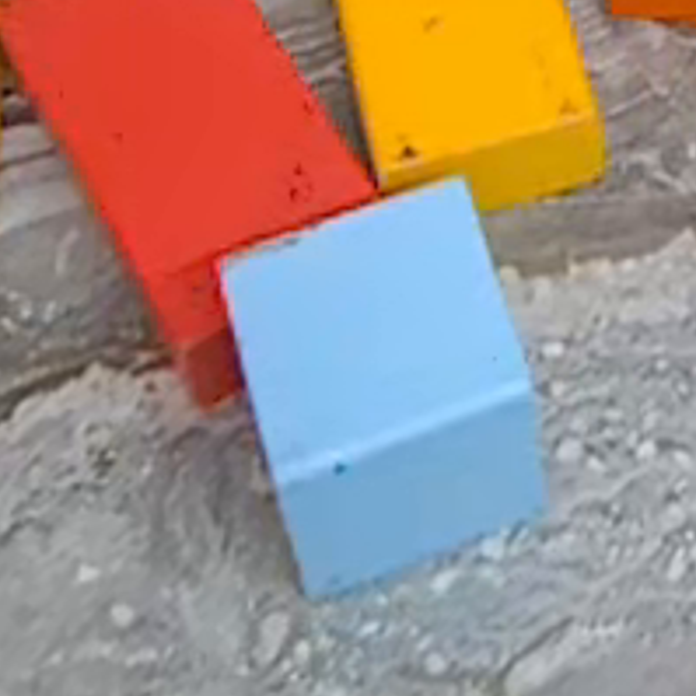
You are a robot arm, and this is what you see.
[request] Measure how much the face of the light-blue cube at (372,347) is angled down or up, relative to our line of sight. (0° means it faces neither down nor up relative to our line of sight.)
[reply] up by 28°
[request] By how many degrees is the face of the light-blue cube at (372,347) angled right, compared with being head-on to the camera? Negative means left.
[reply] -8
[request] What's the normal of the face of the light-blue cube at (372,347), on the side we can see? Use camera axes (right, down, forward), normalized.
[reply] [-0.12, -0.47, -0.87]
